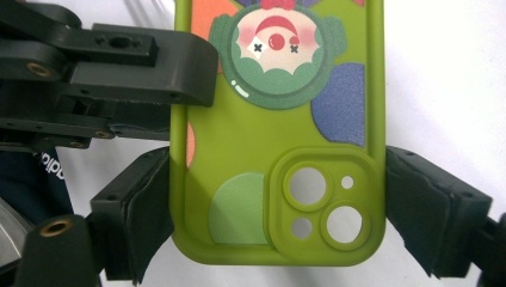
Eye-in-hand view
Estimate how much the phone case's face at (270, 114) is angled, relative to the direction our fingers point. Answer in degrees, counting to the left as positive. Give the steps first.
Normal (right, down, forward): [-0.01, 0.02, -1.00]
Fingers: [-0.01, -0.31, 0.95]
Result: 1
